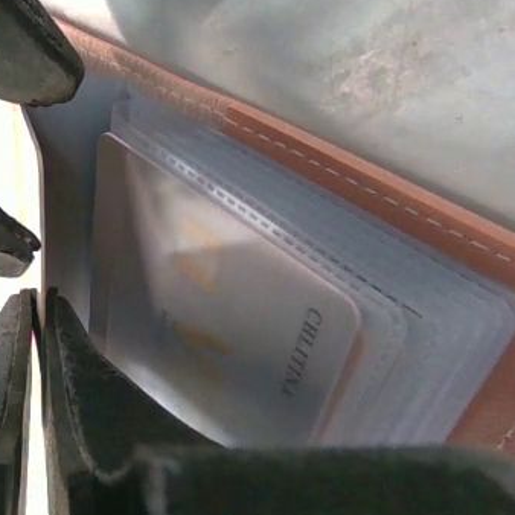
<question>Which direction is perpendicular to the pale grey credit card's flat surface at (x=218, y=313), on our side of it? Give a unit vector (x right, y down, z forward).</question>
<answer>[-0.62, 0.35, -0.70]</answer>
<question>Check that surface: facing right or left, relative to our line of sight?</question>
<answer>left</answer>
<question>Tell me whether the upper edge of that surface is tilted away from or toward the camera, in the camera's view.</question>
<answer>toward</answer>
